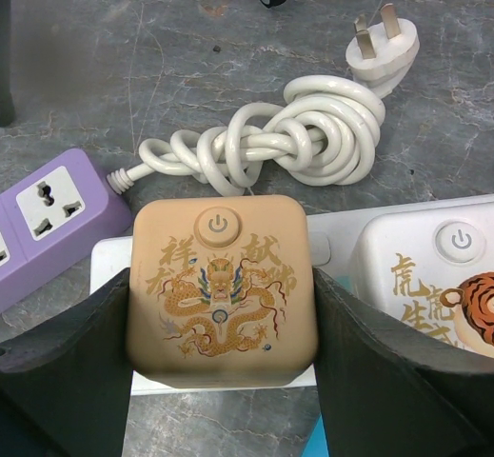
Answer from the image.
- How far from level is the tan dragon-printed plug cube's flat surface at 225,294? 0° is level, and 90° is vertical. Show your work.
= Normal (right, down, forward): (0.01, -0.41, -0.91)
Up: (-0.14, -0.31, -0.94)
Result: 10°
